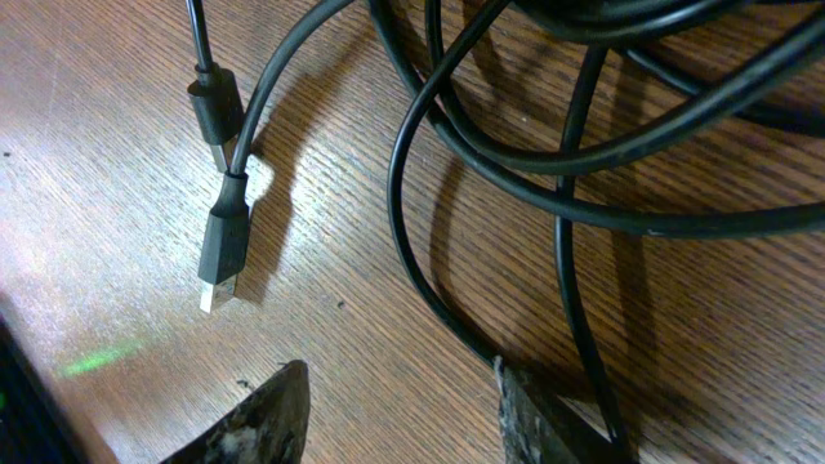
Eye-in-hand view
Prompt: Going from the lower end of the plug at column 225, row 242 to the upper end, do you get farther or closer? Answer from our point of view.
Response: Closer

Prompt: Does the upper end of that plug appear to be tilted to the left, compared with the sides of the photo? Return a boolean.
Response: False

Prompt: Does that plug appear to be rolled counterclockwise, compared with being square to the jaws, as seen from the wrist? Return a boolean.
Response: False

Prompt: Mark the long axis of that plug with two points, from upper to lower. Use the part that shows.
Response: column 238, row 173 and column 212, row 312

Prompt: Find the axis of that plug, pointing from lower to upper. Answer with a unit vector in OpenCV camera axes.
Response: (0.32, -0.89, -0.34)

